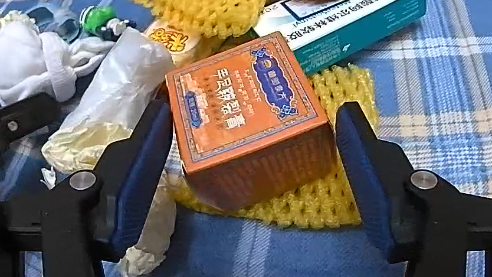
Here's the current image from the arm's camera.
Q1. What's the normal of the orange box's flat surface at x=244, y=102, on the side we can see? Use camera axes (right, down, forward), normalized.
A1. [-0.18, -0.44, -0.88]

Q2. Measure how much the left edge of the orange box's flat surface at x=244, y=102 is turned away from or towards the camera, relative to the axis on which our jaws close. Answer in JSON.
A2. {"direction": "away", "degrees": 9}

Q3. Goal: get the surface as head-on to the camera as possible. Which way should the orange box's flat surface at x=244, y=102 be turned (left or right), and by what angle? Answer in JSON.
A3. {"turn": "right", "degrees": 12}

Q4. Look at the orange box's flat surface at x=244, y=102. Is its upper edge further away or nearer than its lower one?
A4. Further away

